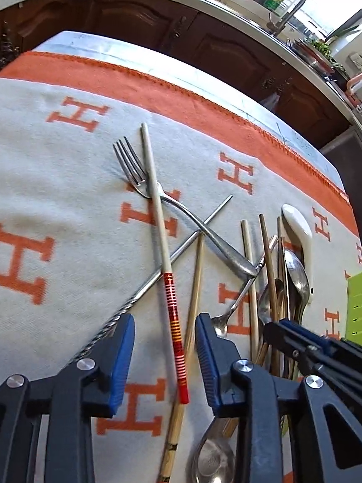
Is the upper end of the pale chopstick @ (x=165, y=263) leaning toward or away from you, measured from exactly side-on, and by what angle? 25° away
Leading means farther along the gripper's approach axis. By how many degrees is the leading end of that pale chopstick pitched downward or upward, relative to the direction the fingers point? 57° up
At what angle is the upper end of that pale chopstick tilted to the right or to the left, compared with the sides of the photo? 9° left
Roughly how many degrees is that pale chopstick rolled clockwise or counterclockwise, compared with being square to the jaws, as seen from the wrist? 10° CCW
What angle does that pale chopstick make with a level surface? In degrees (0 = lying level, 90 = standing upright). 3°
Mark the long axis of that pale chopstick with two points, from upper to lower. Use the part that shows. (x=143, y=123) and (x=186, y=403)
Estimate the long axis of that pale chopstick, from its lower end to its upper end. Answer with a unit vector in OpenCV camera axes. [-0.17, -0.91, 0.37]
